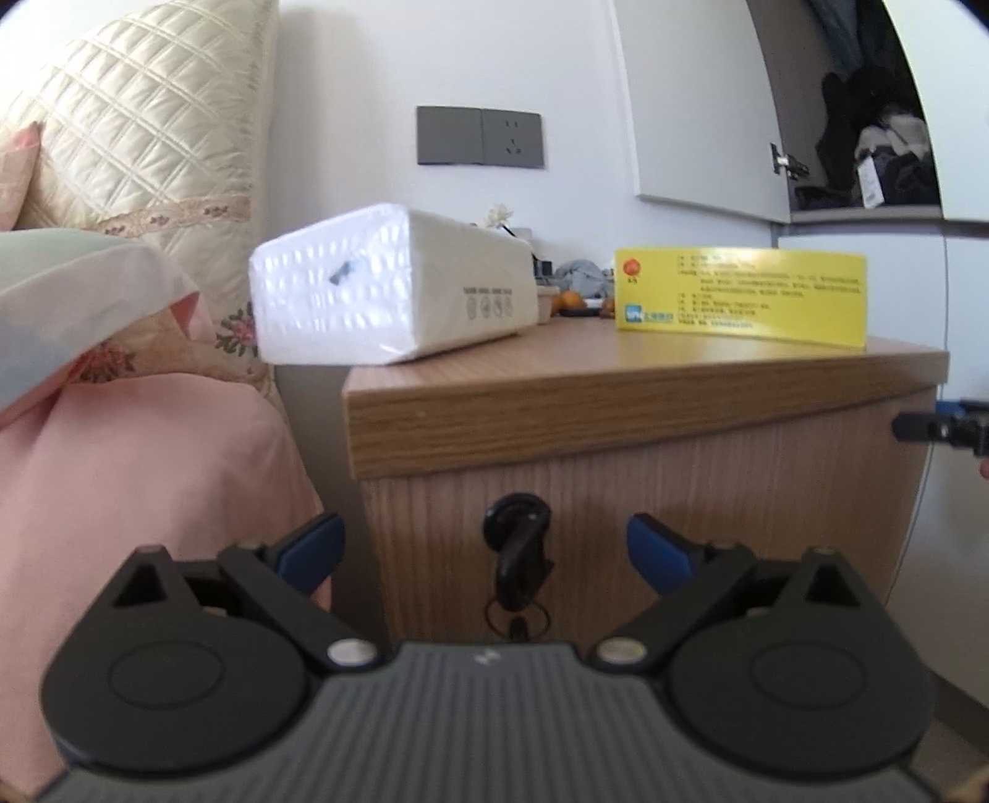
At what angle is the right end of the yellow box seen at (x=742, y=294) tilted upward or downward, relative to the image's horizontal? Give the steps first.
Ends: right (x=866, y=301); left (x=615, y=295)
Result: 1° down
